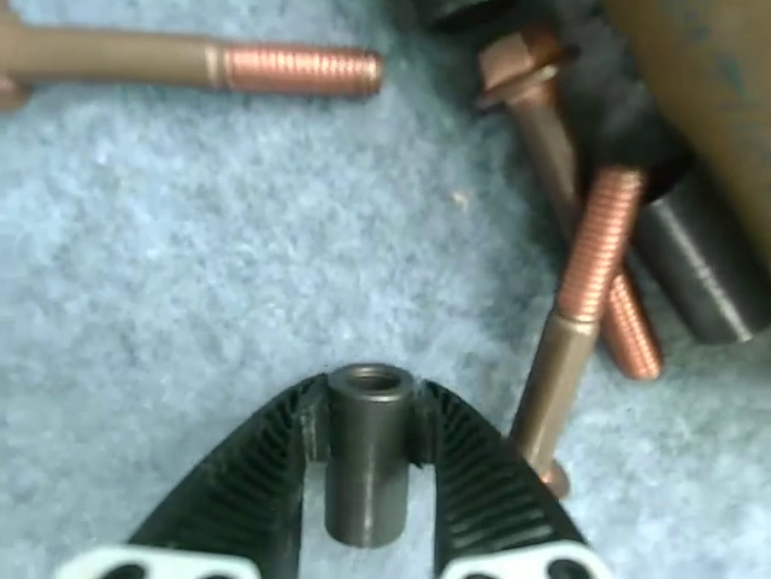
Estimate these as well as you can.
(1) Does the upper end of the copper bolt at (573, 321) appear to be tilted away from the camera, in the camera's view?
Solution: No.
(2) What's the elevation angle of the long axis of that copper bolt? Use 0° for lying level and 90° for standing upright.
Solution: 3°.
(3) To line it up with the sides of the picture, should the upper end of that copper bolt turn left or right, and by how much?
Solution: Turn it left by 20°.
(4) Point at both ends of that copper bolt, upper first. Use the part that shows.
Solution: (629, 168) and (519, 471)
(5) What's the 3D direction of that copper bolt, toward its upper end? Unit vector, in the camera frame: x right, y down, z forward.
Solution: [0.23, -0.93, -0.30]
